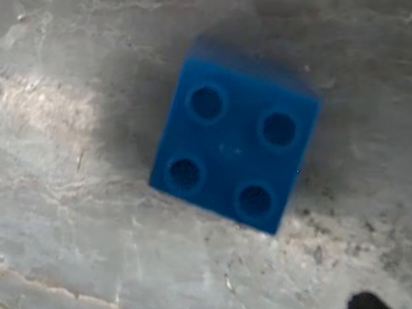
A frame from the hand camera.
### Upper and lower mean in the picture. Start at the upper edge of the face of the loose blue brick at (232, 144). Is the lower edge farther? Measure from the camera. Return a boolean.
true

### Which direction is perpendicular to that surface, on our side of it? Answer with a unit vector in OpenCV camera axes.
(-0.01, 0.32, -0.95)

